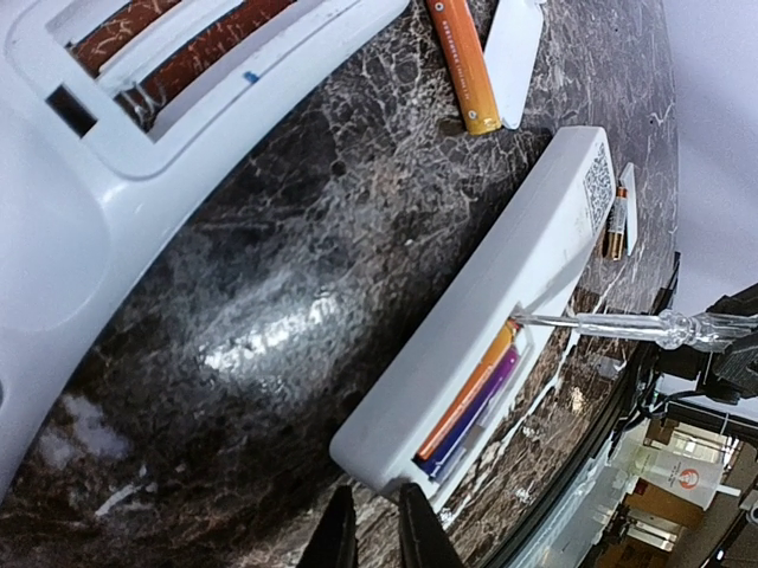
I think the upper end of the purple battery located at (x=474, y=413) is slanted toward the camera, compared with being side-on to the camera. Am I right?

No.

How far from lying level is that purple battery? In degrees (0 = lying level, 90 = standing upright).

2°.

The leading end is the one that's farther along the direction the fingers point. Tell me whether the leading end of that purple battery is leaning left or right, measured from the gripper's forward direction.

Right.

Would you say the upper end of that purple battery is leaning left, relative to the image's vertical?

No.

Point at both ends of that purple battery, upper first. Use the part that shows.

(x=517, y=348) and (x=427, y=475)

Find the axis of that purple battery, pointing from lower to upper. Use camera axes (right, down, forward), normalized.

x=0.62, y=-0.69, z=0.36

